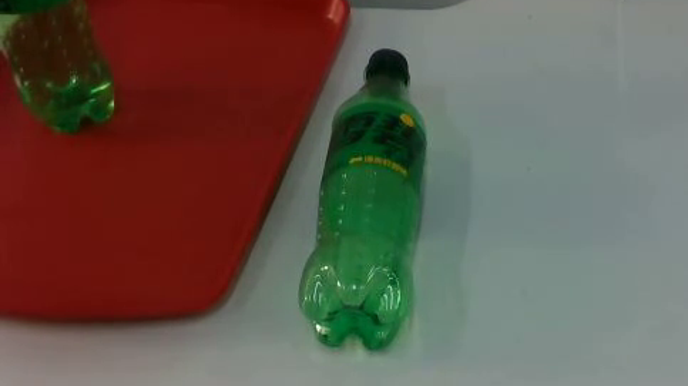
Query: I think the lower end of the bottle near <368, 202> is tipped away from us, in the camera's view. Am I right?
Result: No.
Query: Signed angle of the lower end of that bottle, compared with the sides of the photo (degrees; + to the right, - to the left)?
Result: -9
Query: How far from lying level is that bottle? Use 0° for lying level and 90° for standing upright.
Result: 7°.
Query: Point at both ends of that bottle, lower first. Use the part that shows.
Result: <345, 348> and <391, 50>
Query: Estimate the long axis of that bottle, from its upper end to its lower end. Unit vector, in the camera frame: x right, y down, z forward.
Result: x=-0.14, y=0.75, z=-0.64
